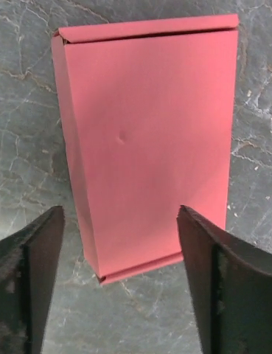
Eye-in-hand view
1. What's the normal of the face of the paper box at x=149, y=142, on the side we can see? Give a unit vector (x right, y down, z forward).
x=0.36, y=0.35, z=-0.87
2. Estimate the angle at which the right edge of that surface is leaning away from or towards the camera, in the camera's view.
24 degrees away from the camera
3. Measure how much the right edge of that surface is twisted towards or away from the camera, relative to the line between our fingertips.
18 degrees away from the camera
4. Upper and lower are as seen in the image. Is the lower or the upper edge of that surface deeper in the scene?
the lower edge
